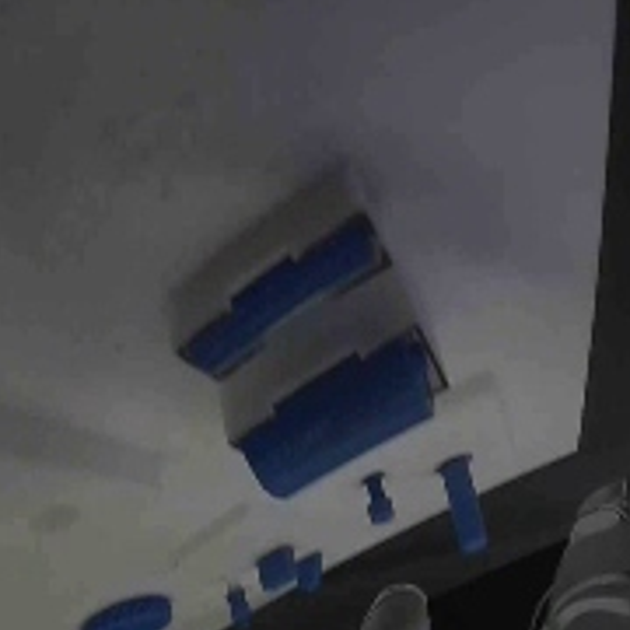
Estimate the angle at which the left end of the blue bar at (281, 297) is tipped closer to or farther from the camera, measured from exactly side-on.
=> 17 degrees farther from the camera.
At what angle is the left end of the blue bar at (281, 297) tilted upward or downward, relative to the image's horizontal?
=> 36 degrees downward.
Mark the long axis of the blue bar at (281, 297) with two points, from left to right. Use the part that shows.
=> (190, 368) and (376, 235)
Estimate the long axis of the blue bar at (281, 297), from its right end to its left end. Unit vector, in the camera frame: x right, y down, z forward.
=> x=-0.86, y=0.46, z=0.24
